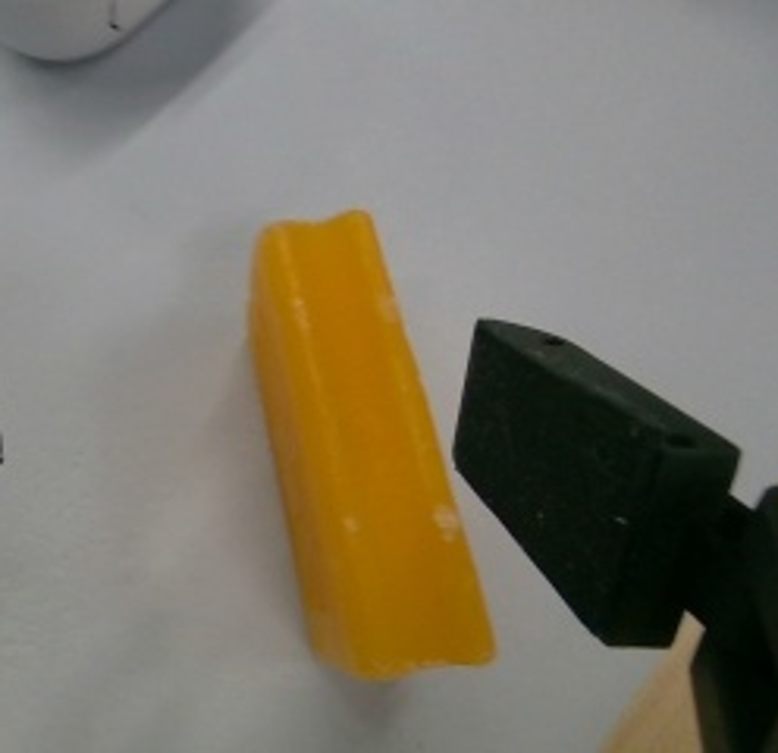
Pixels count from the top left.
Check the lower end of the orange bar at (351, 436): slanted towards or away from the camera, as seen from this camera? towards
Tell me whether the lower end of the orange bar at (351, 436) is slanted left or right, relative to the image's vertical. right
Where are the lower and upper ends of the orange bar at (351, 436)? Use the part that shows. (400, 676) and (306, 216)
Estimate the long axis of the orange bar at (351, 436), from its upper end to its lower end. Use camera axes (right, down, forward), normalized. (0.21, 0.96, -0.20)
